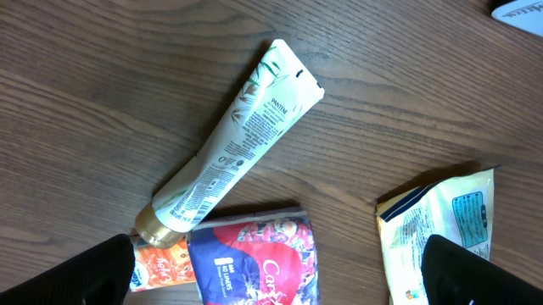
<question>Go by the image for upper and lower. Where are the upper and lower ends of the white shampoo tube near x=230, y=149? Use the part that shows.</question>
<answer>x=307, y=62 and x=148, y=242</answer>
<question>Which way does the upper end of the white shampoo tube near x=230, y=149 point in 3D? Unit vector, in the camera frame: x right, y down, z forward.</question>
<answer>x=0.67, y=-0.74, z=-0.09</answer>
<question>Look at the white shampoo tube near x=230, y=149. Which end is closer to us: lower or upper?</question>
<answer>The upper end</answer>
